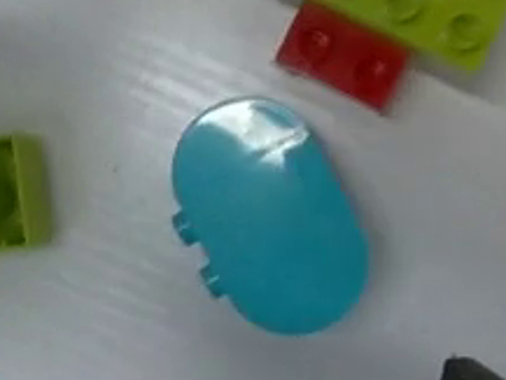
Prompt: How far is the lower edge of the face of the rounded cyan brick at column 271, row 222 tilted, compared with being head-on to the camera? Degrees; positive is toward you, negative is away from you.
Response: -3

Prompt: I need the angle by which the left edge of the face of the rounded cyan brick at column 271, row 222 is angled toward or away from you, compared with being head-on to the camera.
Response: 4 degrees away

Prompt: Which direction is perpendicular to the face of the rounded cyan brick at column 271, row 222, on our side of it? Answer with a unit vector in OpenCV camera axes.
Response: (-0.09, 0.02, -1.00)

